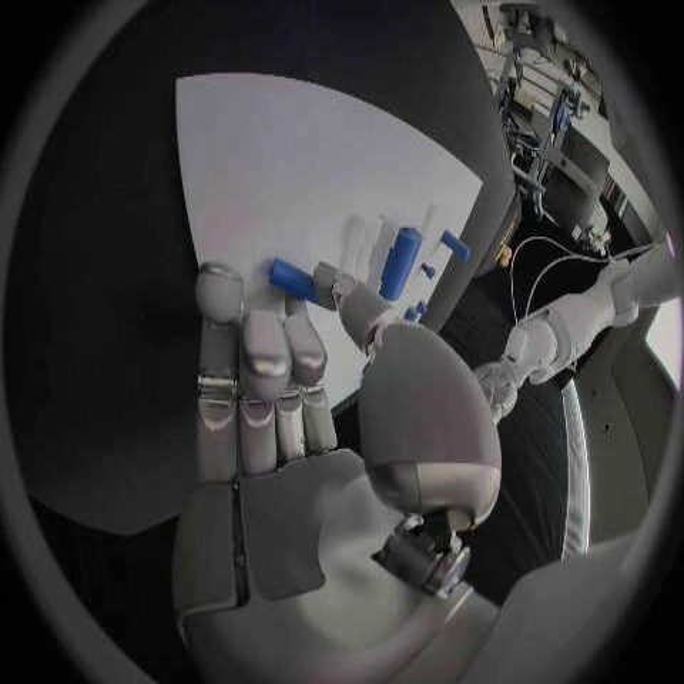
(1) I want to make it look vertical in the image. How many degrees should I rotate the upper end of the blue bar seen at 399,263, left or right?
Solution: turn it 21 degrees left
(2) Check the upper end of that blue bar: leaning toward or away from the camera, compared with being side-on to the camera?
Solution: toward the camera
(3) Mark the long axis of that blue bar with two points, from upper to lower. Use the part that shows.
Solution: 413,228 and 386,298
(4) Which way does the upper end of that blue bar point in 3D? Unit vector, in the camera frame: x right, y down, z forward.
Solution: (0.24, -0.66, -0.72)
